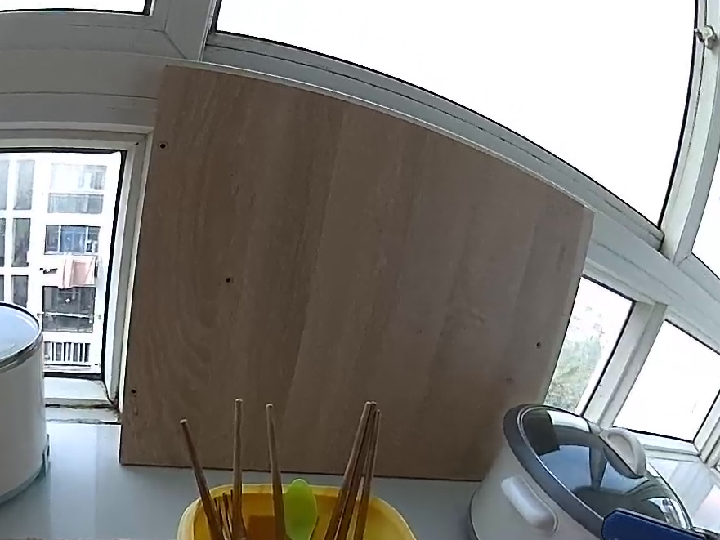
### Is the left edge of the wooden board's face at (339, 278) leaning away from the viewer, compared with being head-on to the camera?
no

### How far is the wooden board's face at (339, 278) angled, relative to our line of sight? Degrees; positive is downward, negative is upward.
9

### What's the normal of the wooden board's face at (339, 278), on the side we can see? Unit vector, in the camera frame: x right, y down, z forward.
x=0.41, y=0.14, z=-0.90

